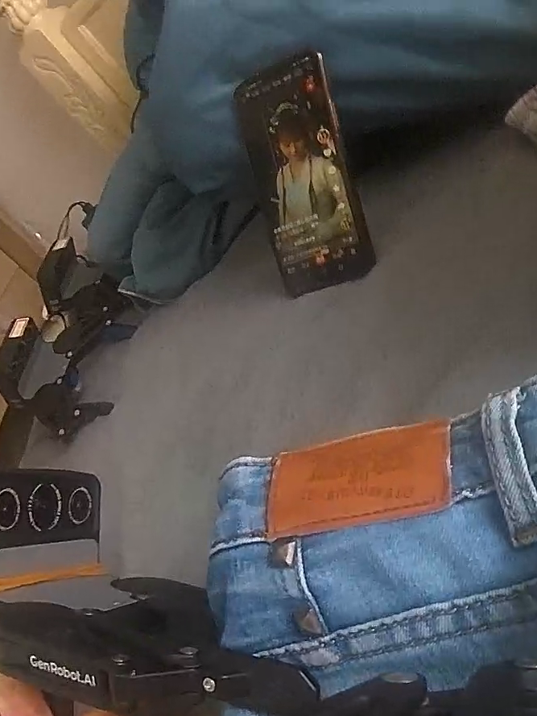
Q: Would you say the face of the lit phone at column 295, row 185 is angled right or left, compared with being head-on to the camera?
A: Left.
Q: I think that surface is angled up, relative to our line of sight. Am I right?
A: Nope.
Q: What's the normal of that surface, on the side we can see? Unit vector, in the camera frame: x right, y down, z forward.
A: (-0.55, 0.42, -0.72)
